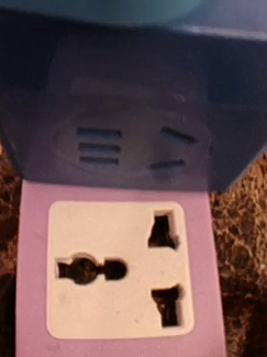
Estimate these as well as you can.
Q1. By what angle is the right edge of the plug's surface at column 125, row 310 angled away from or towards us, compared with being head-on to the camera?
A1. 5 degrees away

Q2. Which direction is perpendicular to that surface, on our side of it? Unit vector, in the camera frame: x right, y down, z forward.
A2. (0.10, -0.38, -0.92)

